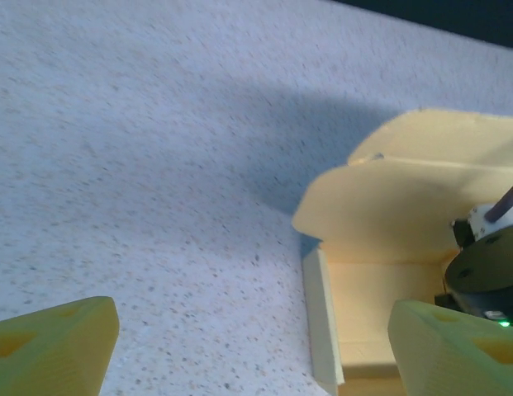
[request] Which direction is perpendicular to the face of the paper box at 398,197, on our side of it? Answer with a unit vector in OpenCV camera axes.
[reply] [0.06, 0.81, -0.58]
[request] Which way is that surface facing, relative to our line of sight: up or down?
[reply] down
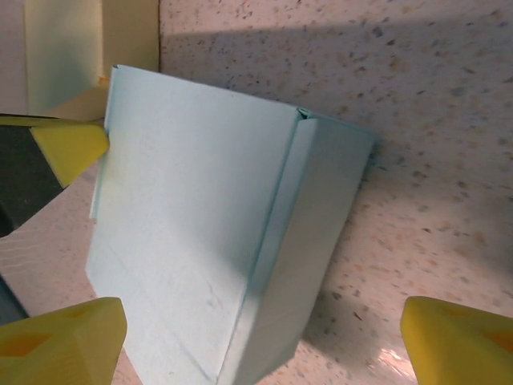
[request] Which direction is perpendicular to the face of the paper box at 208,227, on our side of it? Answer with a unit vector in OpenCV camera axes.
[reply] [-0.68, -0.03, -0.73]
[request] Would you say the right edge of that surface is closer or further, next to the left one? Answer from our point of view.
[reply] closer
